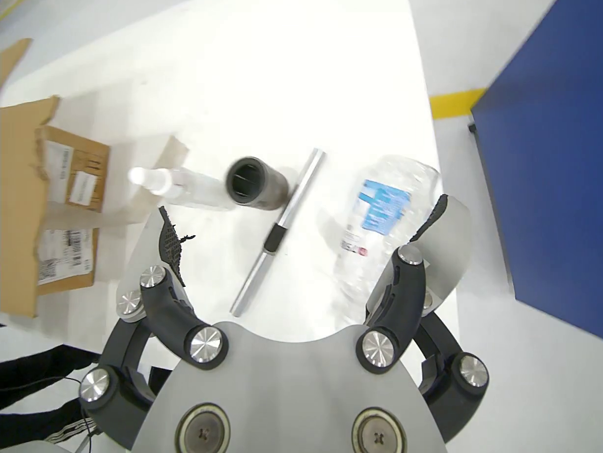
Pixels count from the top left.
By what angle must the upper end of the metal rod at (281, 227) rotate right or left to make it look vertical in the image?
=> Turn it 27 degrees left.
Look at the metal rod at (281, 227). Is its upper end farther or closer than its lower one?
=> Closer.
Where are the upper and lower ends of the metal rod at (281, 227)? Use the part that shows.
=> (320, 149) and (234, 316)
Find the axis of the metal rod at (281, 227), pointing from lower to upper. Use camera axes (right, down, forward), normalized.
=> (0.46, -0.88, -0.12)
